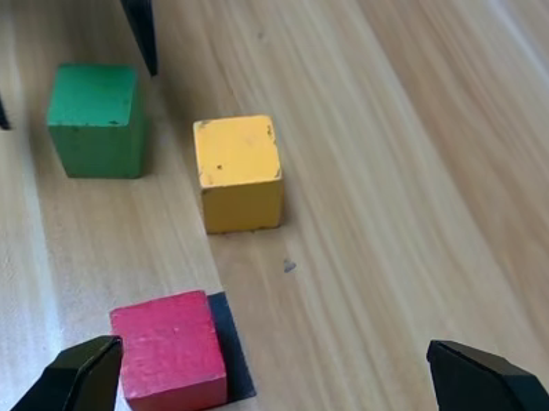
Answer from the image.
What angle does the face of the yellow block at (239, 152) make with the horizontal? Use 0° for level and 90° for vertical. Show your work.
Normal (right, down, forward): (0.06, -0.57, -0.82)
Up: (0.05, -0.61, -0.79)
Result: 3 degrees
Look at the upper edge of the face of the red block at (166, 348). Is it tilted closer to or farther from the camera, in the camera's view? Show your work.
Normal (right, down, forward): (0.07, -0.56, -0.83)
Result: farther
